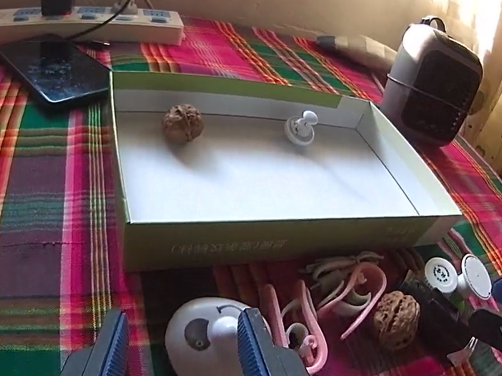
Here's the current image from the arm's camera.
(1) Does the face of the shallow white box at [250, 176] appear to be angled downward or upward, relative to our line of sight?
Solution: Up
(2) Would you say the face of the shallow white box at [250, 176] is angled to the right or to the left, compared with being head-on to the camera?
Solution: Right
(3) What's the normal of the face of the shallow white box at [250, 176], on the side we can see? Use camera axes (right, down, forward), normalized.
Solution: x=0.31, y=-0.71, z=-0.64
